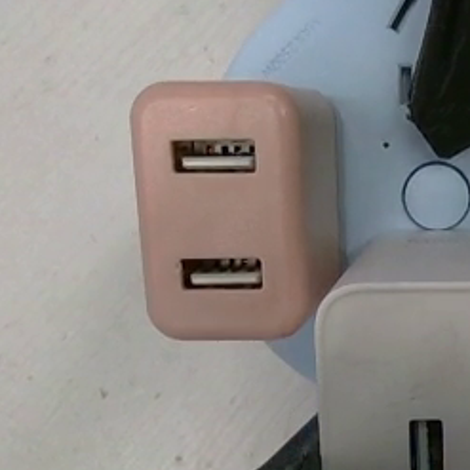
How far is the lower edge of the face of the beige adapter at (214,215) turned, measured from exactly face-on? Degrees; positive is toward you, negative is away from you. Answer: -4
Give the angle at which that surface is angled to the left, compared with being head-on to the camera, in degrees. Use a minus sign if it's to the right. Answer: 15
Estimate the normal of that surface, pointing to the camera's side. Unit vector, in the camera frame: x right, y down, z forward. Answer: [-0.24, 0.09, -0.97]
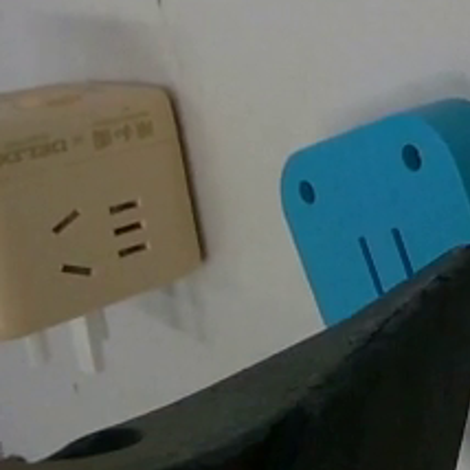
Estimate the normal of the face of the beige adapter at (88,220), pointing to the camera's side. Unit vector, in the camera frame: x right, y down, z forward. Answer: [0.52, 0.18, -0.84]
